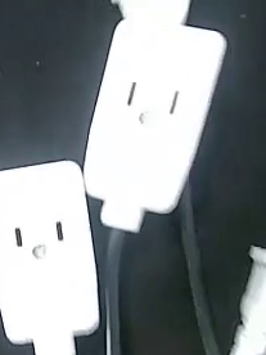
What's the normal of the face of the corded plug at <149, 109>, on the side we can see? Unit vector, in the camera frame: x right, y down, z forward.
(0.06, -0.03, -1.00)

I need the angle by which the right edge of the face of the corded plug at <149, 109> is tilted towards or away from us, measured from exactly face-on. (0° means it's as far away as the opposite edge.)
5 deg away.

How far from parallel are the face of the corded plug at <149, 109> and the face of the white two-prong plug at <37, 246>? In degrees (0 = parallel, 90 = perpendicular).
10 deg.

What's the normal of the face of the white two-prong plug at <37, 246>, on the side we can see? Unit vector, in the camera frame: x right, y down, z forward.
(0.18, -0.16, -0.97)

